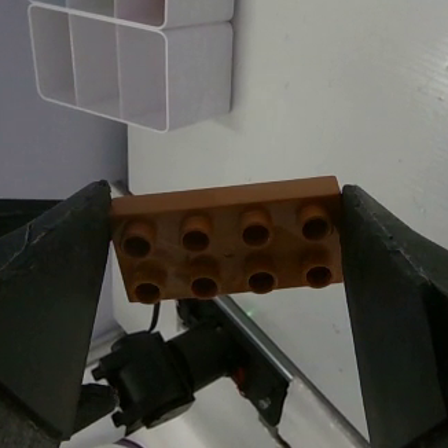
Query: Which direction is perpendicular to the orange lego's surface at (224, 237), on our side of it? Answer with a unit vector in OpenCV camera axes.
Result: [-0.01, 0.51, -0.86]
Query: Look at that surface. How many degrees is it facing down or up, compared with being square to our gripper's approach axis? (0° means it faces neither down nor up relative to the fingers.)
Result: 29° up
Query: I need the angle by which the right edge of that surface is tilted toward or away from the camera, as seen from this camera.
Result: 0°
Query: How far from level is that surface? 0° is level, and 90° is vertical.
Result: 54°
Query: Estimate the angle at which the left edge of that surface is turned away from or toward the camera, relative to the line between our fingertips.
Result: 2° toward the camera
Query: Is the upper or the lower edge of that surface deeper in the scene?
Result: The lower edge
